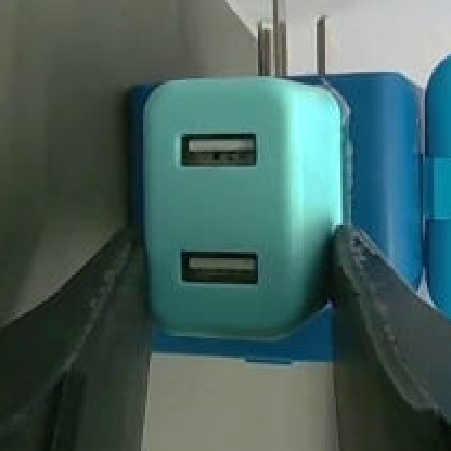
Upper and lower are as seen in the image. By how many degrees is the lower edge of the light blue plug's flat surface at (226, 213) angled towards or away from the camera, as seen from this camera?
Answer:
away from the camera by 5 degrees
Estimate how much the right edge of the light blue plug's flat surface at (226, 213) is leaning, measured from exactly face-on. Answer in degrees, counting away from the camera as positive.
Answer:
-12
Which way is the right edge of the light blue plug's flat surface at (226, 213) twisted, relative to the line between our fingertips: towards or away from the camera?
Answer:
towards the camera
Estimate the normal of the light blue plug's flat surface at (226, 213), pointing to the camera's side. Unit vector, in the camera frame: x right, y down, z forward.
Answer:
[-0.21, 0.10, -0.97]
